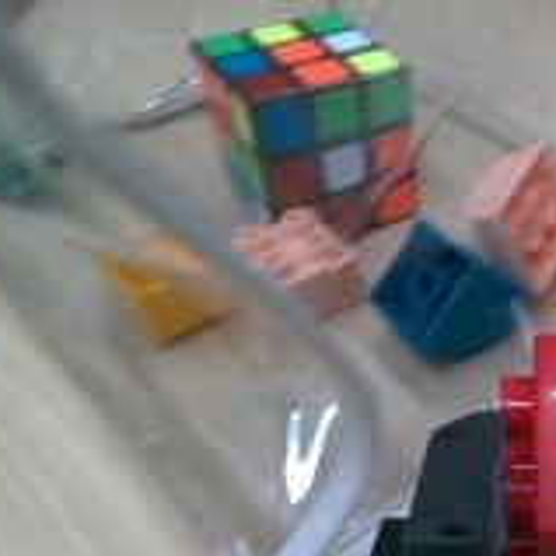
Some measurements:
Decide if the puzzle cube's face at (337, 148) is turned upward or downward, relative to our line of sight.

downward

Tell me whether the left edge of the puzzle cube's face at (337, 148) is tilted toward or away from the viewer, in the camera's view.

toward the viewer

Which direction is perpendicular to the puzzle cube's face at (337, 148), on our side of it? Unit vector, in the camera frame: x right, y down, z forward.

[0.34, 0.49, -0.80]

